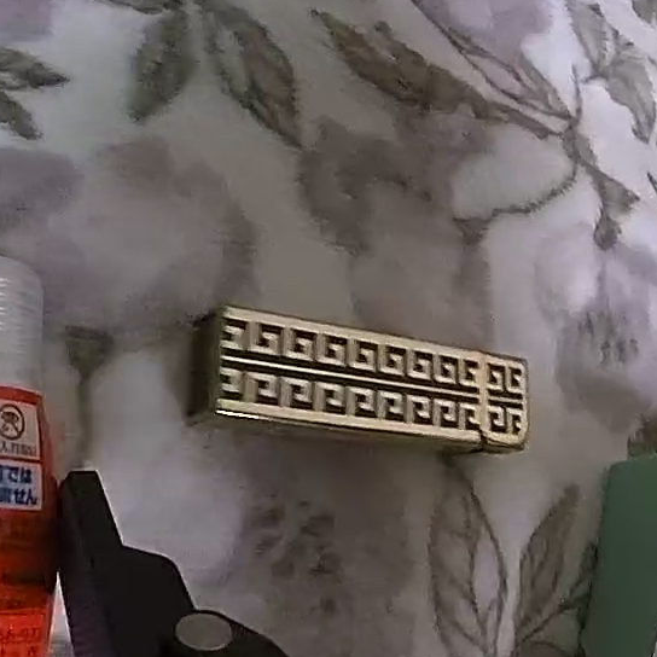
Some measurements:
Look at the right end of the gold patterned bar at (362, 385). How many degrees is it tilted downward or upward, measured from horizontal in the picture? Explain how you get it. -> Ends: right (531, 407); left (191, 361)
Result: down by 8°
